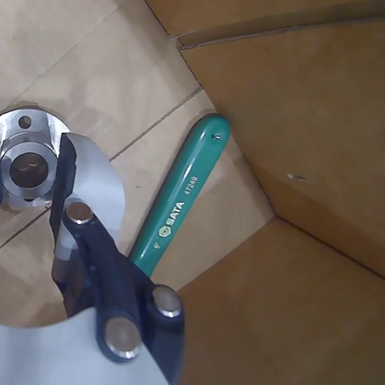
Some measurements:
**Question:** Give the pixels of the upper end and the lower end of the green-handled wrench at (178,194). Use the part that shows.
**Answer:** (219,115) and (137,268)

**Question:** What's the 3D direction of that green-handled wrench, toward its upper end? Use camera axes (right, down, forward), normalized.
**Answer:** (0.45, -0.88, -0.14)

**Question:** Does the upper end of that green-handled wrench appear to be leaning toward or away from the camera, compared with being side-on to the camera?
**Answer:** toward

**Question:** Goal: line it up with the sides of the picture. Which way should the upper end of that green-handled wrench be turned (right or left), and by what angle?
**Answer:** turn it left by 28°

